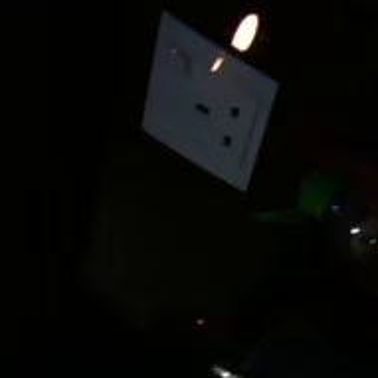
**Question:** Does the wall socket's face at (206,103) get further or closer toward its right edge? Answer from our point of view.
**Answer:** Closer

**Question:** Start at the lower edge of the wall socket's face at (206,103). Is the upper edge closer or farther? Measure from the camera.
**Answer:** Closer

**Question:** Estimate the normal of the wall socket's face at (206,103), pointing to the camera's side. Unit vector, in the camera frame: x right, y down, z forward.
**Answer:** x=-0.53, y=0.36, z=-0.77

